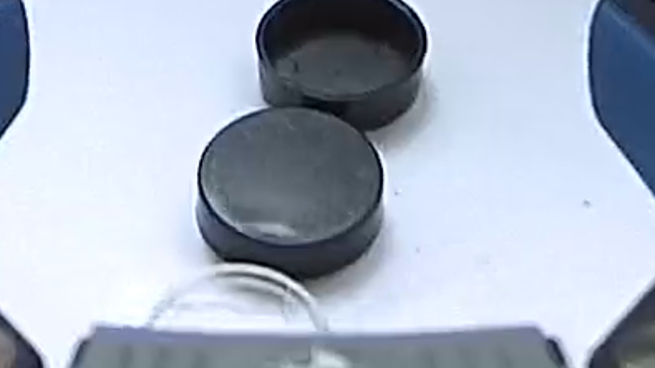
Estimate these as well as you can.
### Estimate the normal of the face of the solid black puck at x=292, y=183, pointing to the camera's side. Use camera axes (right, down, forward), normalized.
[-0.01, -0.58, -0.81]

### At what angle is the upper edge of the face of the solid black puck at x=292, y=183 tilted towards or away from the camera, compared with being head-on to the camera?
away from the camera by 36°

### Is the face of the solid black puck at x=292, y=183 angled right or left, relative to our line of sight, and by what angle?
left by 2°

